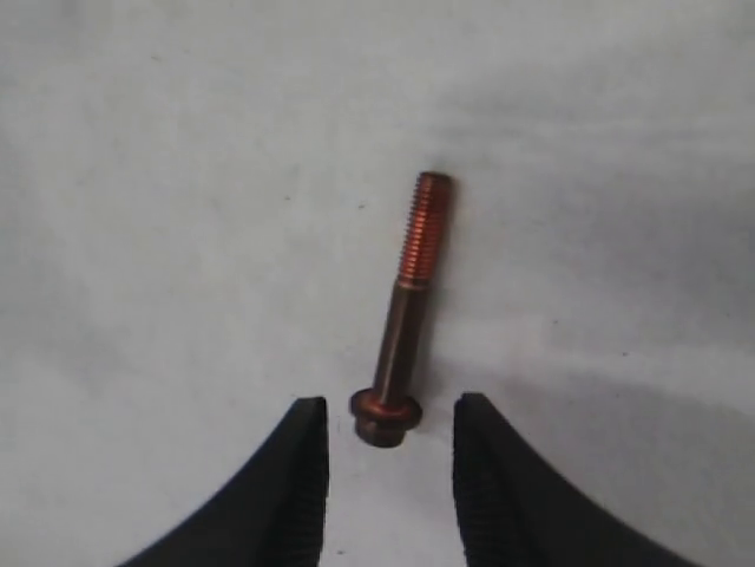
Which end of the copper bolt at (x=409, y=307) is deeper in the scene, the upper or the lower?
the lower end
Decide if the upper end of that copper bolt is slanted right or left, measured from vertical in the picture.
right
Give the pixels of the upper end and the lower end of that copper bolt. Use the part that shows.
(x=438, y=173) and (x=378, y=447)
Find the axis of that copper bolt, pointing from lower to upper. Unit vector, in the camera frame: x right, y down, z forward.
[0.19, -0.93, -0.33]
